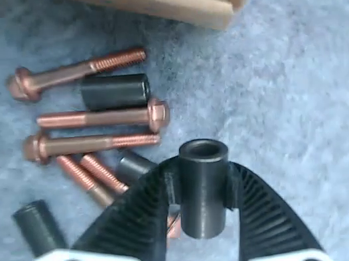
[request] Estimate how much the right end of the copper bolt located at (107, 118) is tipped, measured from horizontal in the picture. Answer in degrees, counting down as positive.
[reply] -3
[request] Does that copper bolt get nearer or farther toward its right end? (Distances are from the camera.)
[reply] Nearer.
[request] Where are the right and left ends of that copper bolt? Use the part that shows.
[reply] (169, 114) and (36, 122)
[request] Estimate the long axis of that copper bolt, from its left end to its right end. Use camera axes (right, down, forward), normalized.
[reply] (0.98, -0.05, -0.19)
